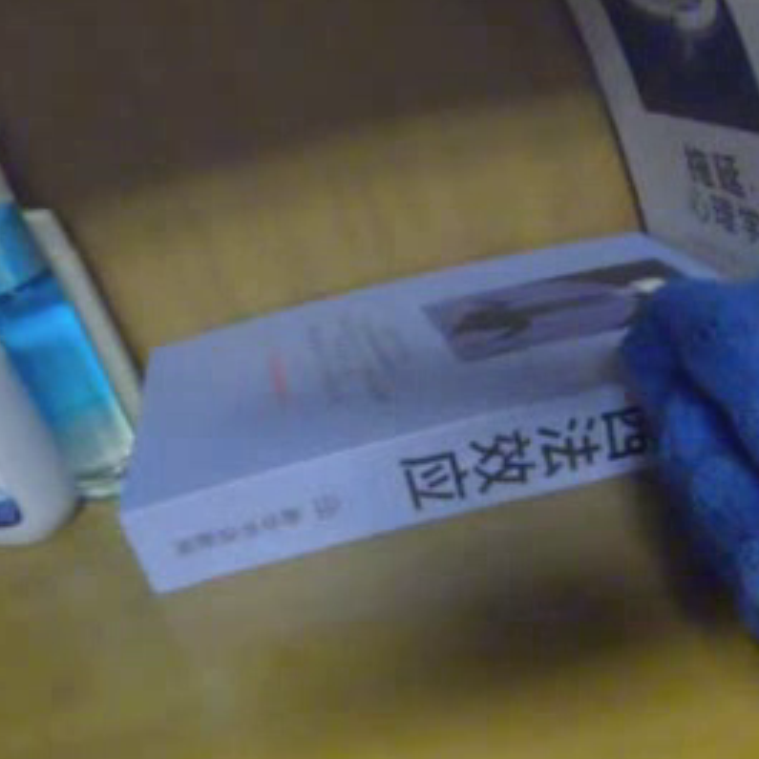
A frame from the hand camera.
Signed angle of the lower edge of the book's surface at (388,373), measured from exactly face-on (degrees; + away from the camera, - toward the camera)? -67
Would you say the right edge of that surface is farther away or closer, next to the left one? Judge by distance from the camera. Closer
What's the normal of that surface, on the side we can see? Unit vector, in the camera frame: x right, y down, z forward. (-0.24, -0.89, -0.39)
